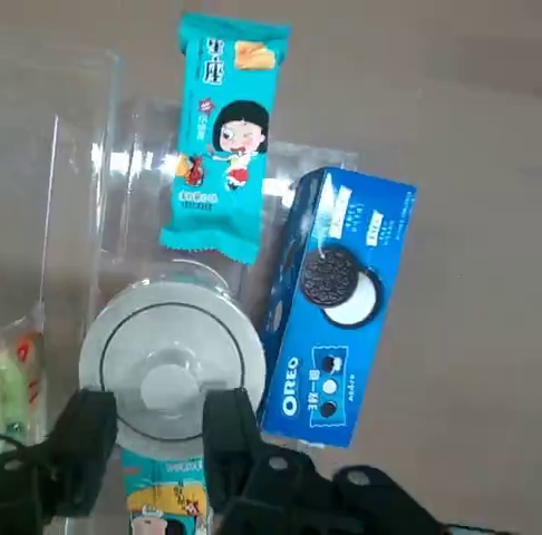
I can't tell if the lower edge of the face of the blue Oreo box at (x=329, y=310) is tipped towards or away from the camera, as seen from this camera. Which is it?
Away
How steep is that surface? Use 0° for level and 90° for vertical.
0 deg
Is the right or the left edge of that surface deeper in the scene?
Right
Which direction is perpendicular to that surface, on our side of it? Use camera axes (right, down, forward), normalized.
(0.22, 0.08, -0.97)
